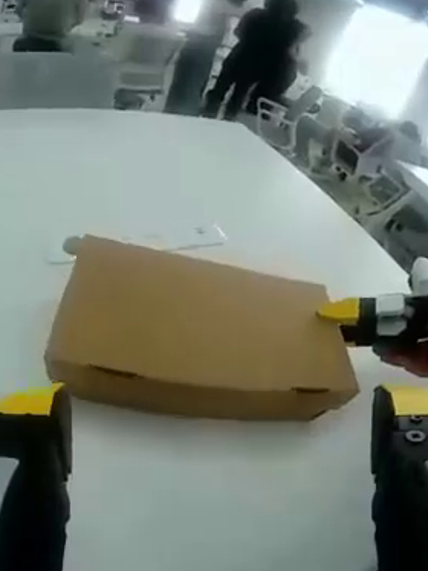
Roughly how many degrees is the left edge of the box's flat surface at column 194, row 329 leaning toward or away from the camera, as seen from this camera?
18 deg toward the camera.

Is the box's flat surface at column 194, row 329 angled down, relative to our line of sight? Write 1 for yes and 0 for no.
0

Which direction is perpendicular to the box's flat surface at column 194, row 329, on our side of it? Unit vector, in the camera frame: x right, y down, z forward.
[0.30, -0.65, -0.70]

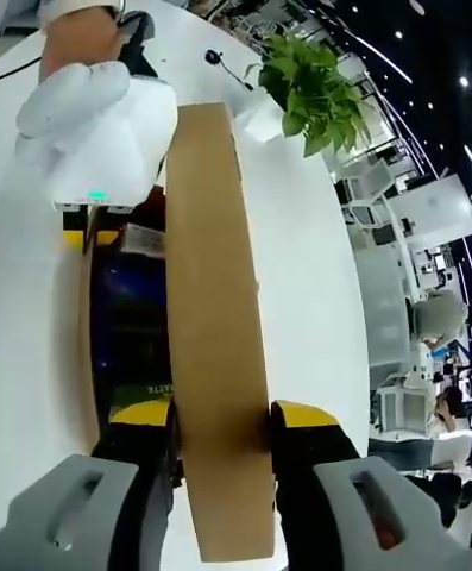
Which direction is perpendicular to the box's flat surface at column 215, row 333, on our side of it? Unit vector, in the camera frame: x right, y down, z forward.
[0.06, -0.21, -0.98]

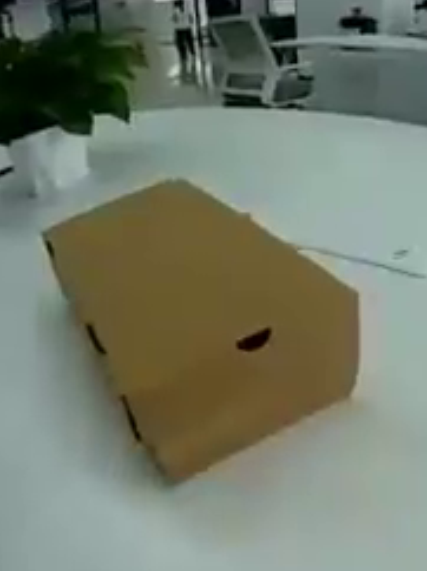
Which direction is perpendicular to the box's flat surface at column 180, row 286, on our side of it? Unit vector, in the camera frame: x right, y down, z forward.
[-0.16, -0.84, -0.52]

